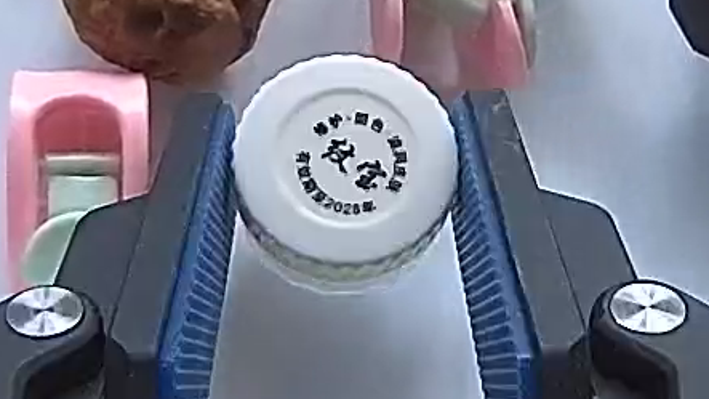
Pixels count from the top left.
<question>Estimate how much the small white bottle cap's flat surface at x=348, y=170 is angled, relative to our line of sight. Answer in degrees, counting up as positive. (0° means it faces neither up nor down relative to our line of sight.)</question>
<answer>15</answer>
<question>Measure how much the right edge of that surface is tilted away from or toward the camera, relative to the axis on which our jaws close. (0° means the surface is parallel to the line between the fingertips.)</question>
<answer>away by 2°</answer>
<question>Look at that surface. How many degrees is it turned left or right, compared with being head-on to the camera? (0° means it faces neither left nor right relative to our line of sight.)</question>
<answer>right by 3°</answer>
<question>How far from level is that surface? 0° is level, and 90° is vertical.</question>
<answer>6°</answer>
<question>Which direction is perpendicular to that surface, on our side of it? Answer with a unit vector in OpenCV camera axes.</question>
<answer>(0.06, -0.22, -0.97)</answer>
